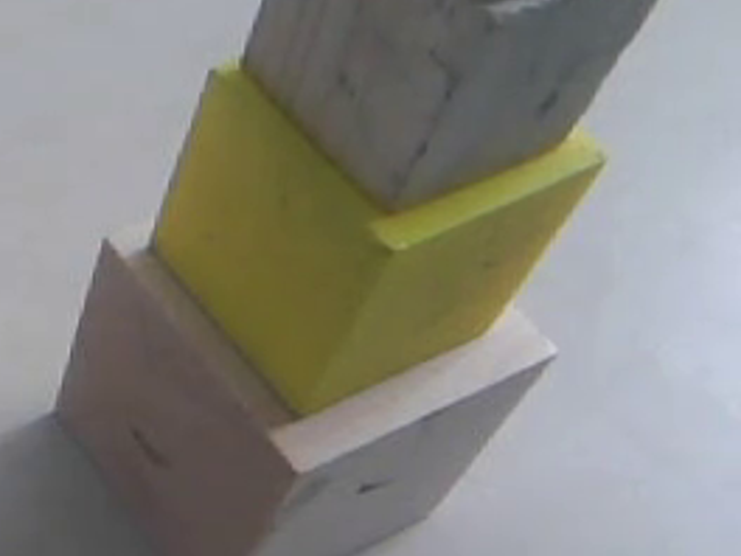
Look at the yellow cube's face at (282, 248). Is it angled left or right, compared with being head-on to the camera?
left
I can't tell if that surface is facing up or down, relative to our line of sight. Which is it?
down
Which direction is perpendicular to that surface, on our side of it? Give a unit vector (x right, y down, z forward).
[-0.70, 0.32, -0.64]
